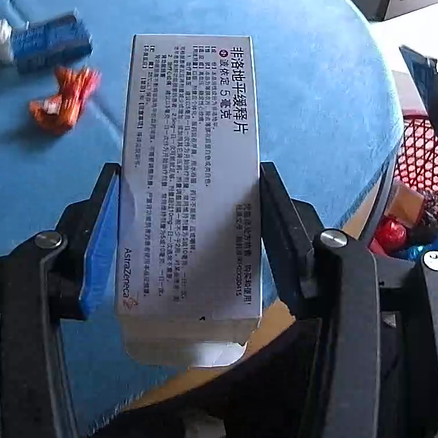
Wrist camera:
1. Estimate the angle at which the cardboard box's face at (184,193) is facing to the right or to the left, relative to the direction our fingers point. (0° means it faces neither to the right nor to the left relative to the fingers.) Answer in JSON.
{"direction": "left", "degrees": 1}
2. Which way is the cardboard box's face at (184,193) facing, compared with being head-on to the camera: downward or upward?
Up
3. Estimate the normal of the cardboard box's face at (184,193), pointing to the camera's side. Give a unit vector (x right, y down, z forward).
(0.09, -0.12, -0.99)
